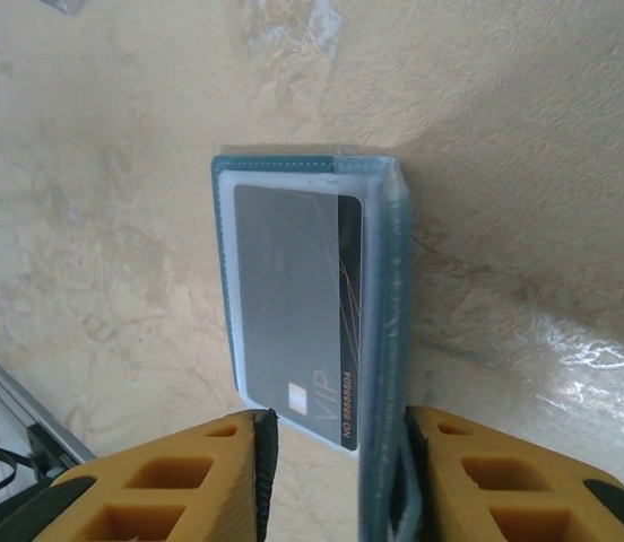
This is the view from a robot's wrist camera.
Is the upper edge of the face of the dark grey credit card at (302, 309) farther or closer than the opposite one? Closer.
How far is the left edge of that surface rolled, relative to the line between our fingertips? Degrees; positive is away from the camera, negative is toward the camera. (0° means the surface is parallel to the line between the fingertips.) 38
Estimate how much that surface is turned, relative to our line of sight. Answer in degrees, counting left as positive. 45
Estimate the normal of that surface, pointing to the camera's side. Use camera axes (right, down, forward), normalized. x=-0.66, y=0.24, z=-0.71
